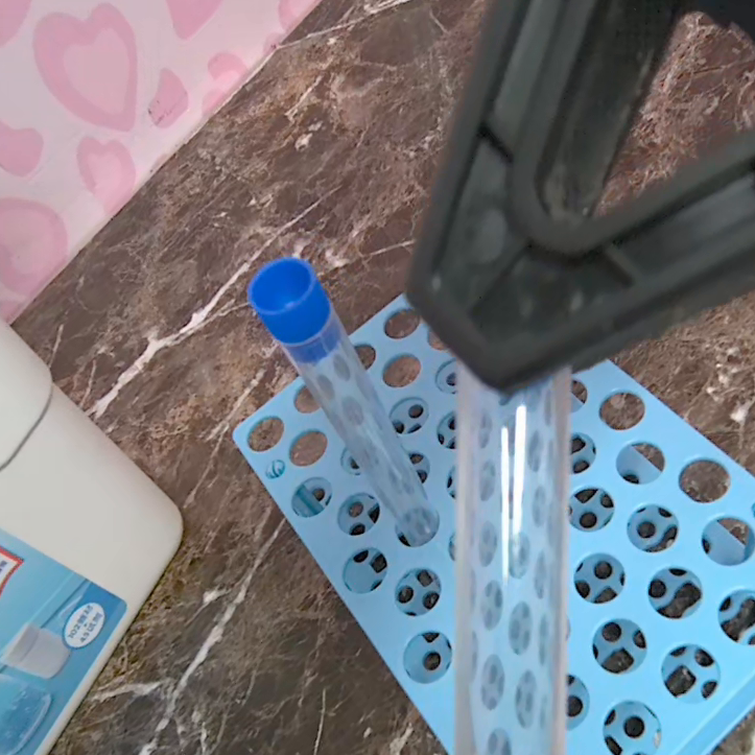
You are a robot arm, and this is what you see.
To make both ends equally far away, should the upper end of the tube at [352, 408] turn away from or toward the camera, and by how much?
turn it away from the camera by 53°
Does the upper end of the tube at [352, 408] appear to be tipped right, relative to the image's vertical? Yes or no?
no
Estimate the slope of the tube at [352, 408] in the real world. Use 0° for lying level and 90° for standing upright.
86°
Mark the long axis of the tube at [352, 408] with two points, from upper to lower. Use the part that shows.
[266, 264] and [431, 539]
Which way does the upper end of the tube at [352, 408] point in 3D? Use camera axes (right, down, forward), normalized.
[-0.31, -0.58, -0.75]
